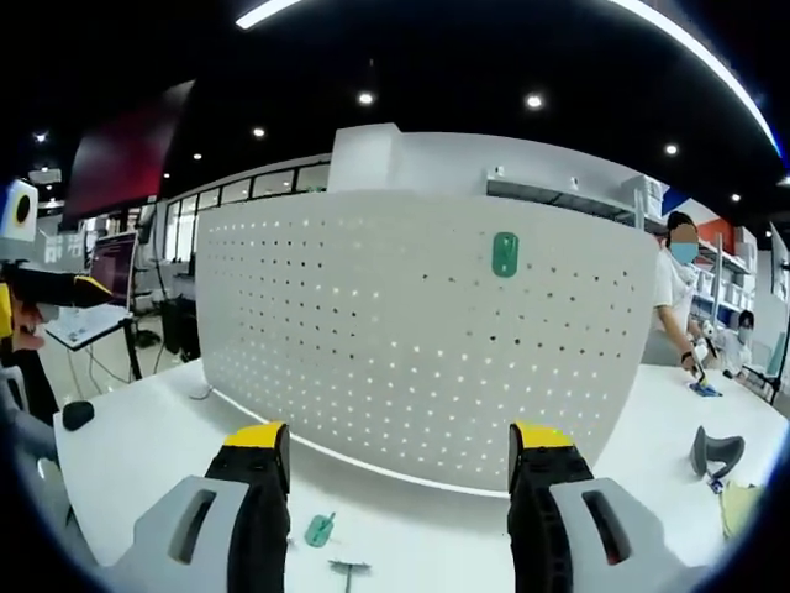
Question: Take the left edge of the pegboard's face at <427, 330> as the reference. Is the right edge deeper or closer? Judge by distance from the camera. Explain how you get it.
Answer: Normal (right, down, forward): x=-0.32, y=0.11, z=-0.94
Result: Closer.

